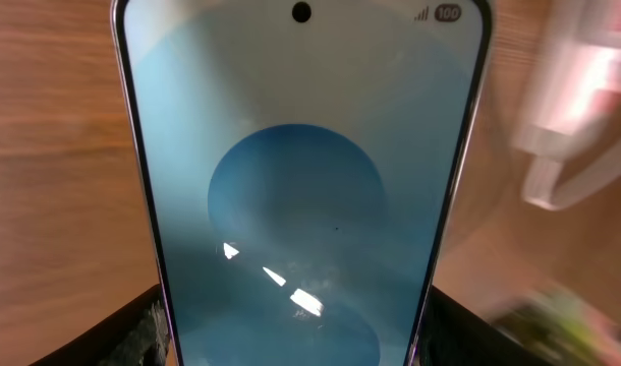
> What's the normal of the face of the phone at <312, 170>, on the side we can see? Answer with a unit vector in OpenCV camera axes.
x=0.04, y=0.40, z=-0.92
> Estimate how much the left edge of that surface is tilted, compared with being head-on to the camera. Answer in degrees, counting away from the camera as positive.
-3
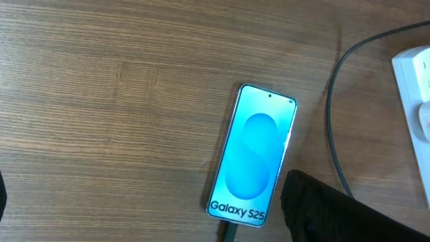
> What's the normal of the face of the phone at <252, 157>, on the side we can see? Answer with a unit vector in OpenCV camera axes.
x=0.36, y=0.13, z=-0.92
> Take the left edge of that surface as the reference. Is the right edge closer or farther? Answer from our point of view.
Farther
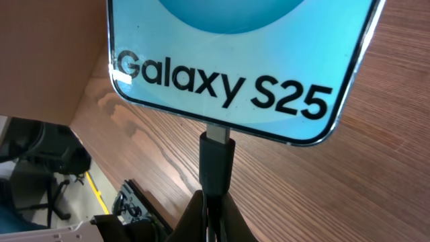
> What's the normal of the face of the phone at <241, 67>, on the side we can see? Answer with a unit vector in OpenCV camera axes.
x=-0.35, y=0.30, z=-0.89
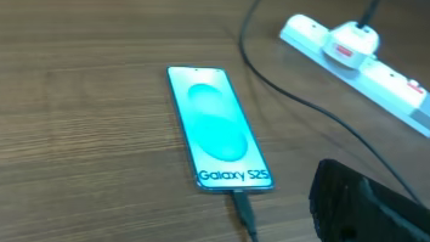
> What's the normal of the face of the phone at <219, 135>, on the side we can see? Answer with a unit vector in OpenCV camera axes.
x=0.32, y=-0.64, z=-0.70
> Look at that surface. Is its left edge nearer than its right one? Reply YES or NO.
YES
